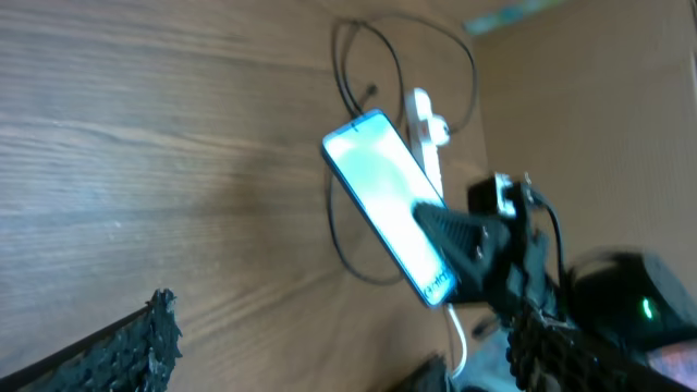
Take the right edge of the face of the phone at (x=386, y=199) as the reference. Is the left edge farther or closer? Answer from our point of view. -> closer
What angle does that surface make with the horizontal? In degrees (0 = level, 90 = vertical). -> 22 degrees
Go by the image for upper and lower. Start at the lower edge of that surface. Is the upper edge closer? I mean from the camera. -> no
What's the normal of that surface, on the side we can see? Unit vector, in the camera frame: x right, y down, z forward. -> x=0.46, y=-0.26, z=-0.85
